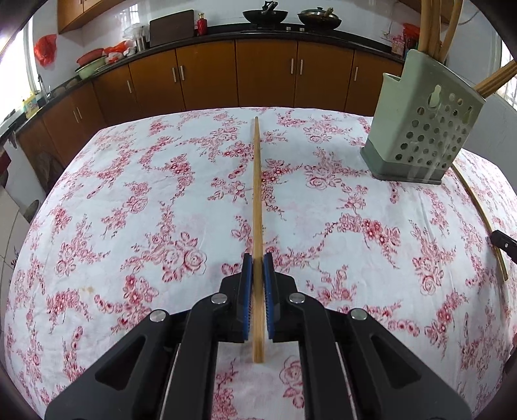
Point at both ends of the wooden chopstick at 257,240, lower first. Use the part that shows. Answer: 259,362 and 256,116
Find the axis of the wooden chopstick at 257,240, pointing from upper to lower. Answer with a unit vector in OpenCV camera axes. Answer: (0.01, 0.79, -0.61)
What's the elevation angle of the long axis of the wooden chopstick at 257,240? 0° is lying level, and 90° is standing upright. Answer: 0 degrees
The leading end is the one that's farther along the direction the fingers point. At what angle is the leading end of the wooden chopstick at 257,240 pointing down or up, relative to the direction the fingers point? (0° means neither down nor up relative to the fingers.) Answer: up by 37 degrees
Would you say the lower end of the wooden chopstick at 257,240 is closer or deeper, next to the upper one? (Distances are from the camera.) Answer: closer
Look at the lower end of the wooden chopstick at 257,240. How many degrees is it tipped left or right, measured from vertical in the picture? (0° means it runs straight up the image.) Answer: right by 1 degree
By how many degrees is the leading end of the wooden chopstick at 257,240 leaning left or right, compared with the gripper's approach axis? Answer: left by 1 degree
